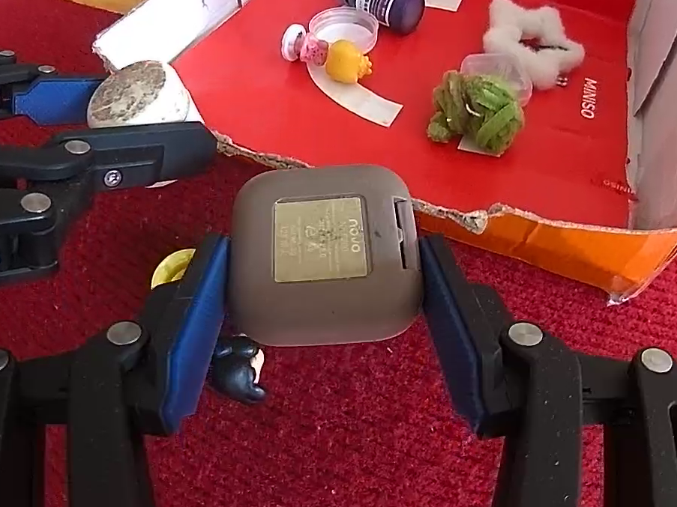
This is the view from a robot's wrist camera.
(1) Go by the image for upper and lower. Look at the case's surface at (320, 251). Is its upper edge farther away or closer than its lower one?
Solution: farther away
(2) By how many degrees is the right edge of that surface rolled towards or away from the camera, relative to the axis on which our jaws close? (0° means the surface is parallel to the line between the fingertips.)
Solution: towards the camera by 6 deg
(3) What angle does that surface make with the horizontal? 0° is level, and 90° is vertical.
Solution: 4 deg
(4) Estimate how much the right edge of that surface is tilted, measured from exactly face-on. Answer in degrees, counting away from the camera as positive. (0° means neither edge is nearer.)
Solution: -6
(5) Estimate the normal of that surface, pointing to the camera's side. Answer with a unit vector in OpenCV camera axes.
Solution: [-0.06, -0.39, -0.92]
